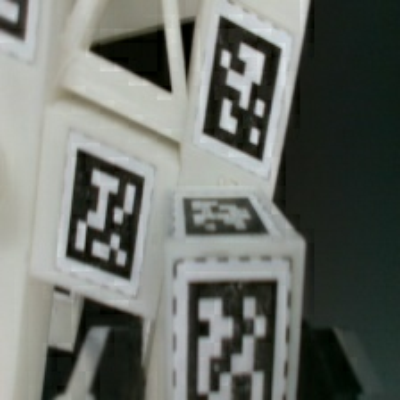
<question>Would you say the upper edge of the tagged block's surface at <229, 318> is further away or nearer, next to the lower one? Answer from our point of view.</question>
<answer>nearer</answer>
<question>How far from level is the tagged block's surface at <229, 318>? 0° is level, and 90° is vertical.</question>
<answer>4 deg</answer>
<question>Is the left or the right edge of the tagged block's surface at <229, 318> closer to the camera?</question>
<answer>left</answer>
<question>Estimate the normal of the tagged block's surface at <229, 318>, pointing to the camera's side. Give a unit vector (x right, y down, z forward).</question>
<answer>x=0.11, y=0.23, z=-0.97</answer>
